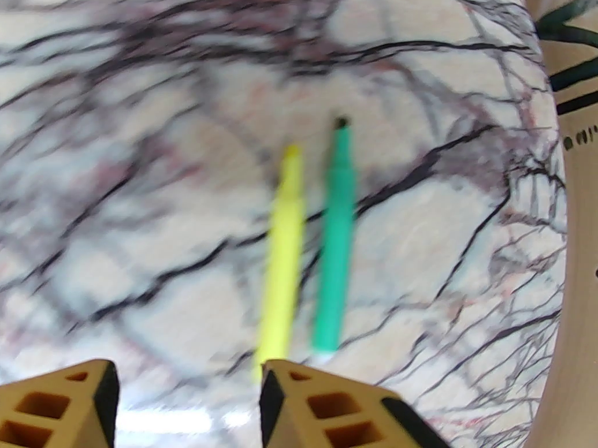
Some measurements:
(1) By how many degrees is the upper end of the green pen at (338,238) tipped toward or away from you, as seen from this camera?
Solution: Toward by 2 degrees
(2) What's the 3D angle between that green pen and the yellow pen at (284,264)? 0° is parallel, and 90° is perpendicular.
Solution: 1 degree
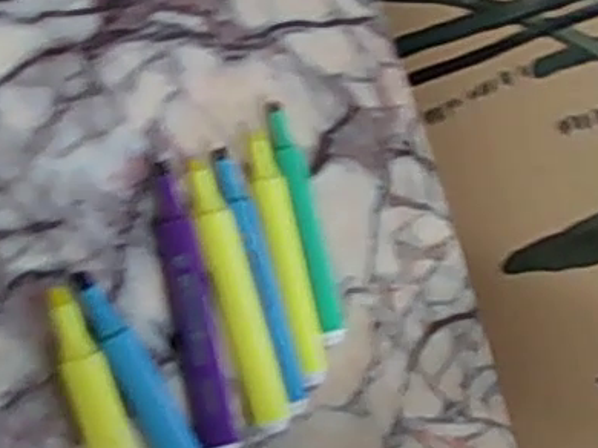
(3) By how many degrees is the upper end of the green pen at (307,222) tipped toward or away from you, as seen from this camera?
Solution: Away by 7 degrees
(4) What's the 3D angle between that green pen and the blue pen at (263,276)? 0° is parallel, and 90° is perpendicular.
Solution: 4 degrees
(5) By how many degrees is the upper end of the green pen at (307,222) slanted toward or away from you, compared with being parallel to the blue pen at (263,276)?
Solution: Away by 3 degrees
